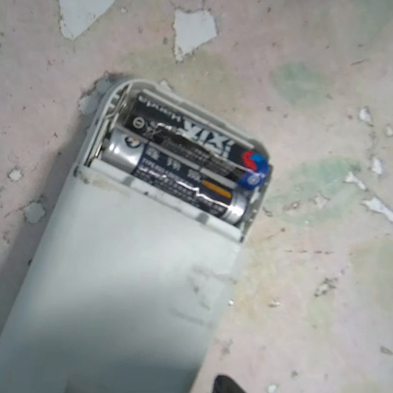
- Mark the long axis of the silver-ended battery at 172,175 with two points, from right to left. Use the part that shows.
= 244,215 and 106,140
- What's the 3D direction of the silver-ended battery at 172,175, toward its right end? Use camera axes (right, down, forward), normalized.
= (0.85, 0.46, 0.25)
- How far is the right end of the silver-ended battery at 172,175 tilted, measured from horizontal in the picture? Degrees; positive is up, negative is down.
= -29
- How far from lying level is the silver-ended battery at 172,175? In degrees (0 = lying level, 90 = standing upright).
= 7°
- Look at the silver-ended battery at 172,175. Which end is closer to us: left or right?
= the left end
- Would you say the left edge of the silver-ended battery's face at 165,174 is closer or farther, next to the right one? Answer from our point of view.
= closer
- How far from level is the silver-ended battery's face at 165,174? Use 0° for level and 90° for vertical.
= 15°
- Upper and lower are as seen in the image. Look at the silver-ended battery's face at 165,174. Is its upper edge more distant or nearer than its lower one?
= more distant
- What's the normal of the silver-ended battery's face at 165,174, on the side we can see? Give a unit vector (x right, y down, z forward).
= (0.37, -0.26, -0.89)
